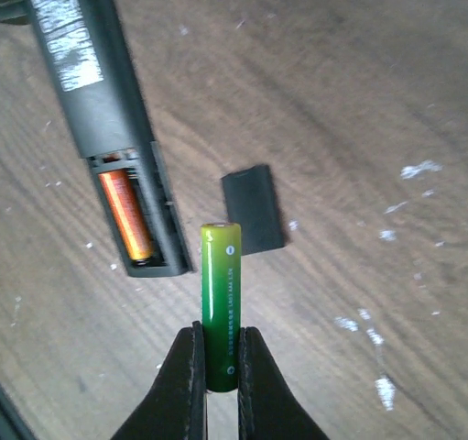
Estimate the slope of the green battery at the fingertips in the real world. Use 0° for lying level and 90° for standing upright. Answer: 2°
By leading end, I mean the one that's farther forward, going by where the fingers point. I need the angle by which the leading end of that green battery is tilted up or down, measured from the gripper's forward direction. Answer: up by 67°
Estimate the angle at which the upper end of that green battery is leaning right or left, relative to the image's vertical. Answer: left by 1°
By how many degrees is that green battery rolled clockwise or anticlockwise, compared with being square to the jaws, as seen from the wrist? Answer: anticlockwise by 2°
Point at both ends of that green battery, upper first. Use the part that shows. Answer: (219, 223) and (223, 391)
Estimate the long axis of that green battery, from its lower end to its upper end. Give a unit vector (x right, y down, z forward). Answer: [-0.02, -1.00, -0.04]
